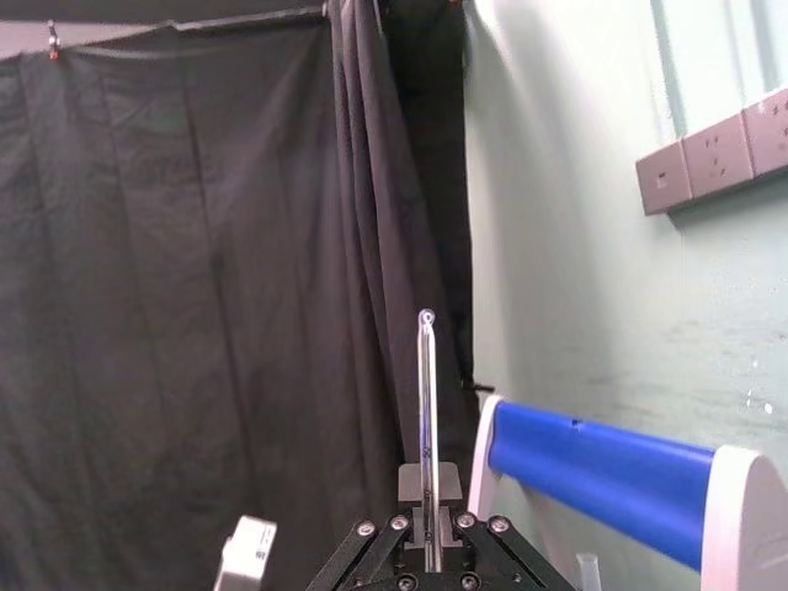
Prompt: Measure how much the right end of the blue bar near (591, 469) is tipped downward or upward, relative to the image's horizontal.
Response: 22 deg down

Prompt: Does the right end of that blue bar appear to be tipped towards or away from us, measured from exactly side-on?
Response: towards

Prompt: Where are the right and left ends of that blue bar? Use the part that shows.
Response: (714, 519) and (490, 428)

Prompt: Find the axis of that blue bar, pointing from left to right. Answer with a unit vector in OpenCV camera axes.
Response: x=0.29, y=-0.07, z=-0.96

